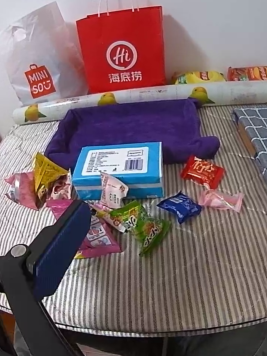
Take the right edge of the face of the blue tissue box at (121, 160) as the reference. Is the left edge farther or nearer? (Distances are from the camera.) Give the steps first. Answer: Normal (right, down, forward): x=-0.17, y=-0.65, z=-0.74
Result: Farther.
